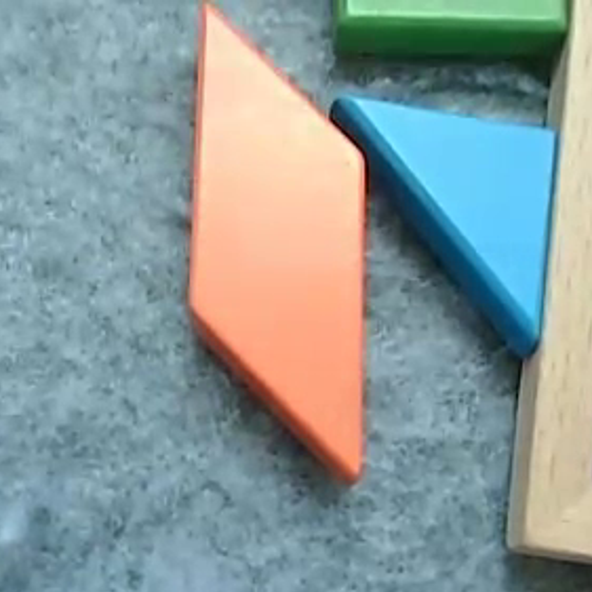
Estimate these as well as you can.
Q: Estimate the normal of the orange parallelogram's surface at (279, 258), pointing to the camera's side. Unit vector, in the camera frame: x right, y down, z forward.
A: [0.06, -0.36, -0.93]
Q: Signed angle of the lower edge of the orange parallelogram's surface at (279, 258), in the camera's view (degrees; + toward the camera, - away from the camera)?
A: 23
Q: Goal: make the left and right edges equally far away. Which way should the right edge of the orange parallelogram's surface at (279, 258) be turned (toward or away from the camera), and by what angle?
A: Turn it 3° toward the camera.
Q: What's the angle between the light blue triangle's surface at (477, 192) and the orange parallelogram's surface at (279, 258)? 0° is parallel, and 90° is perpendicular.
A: 1°.
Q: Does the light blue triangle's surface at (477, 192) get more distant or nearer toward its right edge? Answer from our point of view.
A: More distant.
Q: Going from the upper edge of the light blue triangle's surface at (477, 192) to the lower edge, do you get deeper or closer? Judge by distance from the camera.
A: Closer.
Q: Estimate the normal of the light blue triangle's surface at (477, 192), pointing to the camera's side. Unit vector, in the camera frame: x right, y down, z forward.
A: [0.08, -0.36, -0.93]
